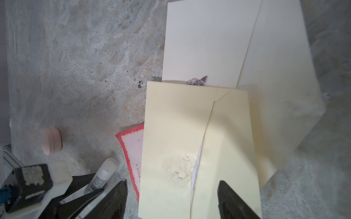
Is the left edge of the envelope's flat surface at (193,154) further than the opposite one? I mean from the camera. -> Yes
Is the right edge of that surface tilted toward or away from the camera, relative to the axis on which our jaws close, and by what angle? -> Toward by 23°
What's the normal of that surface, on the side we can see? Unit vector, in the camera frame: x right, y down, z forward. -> (-0.34, 0.05, -0.94)
